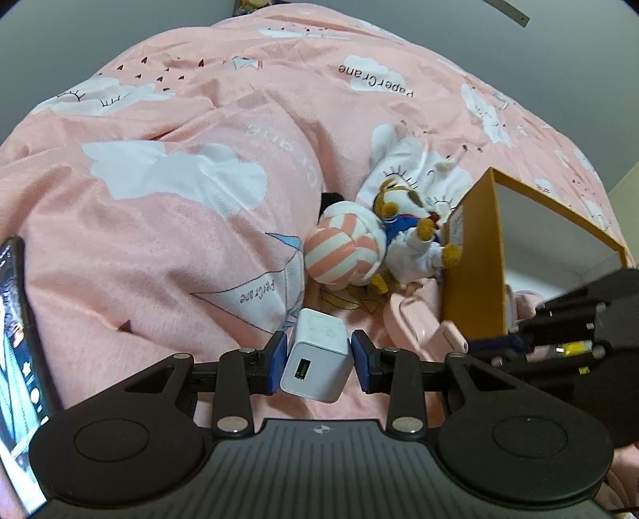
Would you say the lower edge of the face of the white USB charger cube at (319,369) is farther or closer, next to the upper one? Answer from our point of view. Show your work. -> Normal (right, down, forward): x=0.06, y=0.14, z=-0.99
Result: farther
